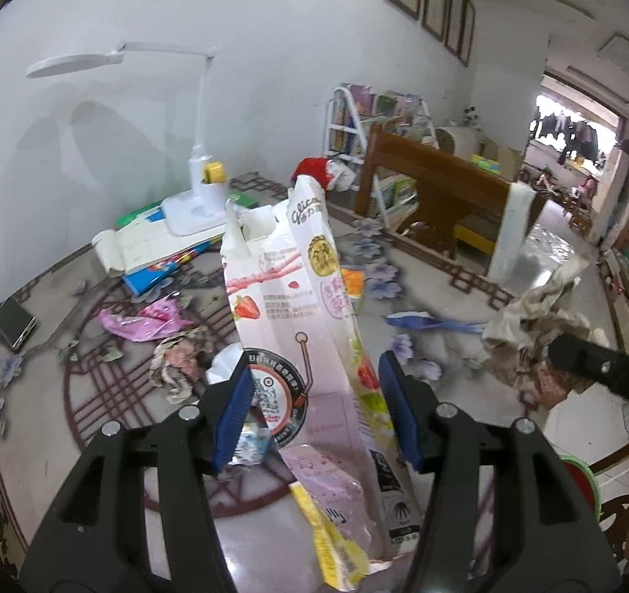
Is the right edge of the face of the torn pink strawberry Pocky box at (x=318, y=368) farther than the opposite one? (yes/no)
No.
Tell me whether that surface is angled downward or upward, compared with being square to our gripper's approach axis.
Up.
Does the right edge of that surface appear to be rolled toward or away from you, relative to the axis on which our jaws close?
Toward.
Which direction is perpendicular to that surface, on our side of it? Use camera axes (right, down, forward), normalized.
[-0.33, -0.08, -0.94]
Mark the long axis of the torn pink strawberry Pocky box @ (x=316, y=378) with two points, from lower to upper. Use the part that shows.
(x=385, y=560) and (x=256, y=187)
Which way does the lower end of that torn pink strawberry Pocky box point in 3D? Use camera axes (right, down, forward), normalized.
[0.31, 0.93, -0.21]
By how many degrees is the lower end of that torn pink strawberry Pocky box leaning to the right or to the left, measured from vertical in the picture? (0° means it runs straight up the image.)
Right by 19°.
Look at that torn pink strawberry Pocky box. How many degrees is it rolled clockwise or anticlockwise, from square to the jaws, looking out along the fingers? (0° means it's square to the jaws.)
Anticlockwise by 21°.
